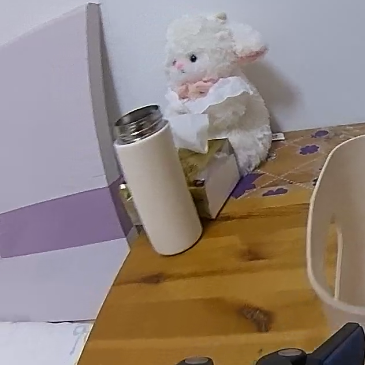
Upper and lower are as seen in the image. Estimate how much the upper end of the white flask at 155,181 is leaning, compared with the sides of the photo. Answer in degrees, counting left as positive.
19

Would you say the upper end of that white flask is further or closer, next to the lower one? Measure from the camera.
Closer.

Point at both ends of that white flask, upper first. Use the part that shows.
134,110 and 182,251

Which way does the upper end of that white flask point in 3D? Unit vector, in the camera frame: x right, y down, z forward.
(-0.31, -0.86, -0.41)

